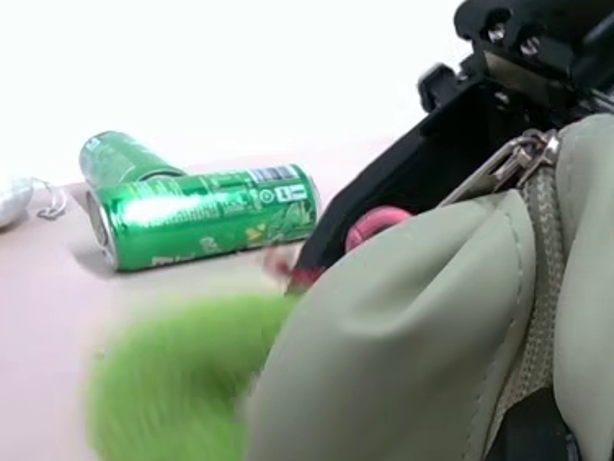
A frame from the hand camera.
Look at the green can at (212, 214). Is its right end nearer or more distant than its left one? more distant
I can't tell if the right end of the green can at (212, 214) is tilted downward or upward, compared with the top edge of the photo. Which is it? up
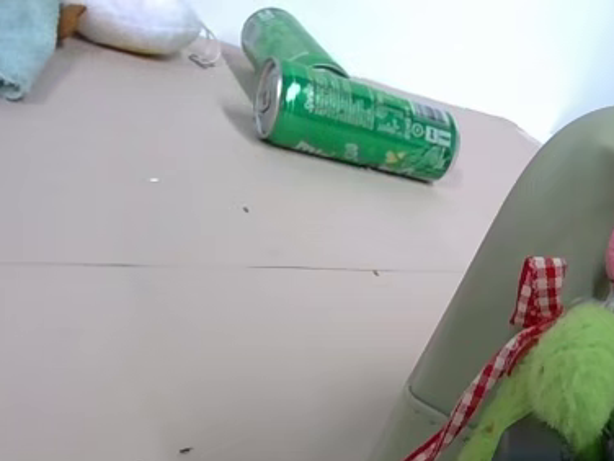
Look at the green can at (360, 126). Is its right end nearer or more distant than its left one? more distant
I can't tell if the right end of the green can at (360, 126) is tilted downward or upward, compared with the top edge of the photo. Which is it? down
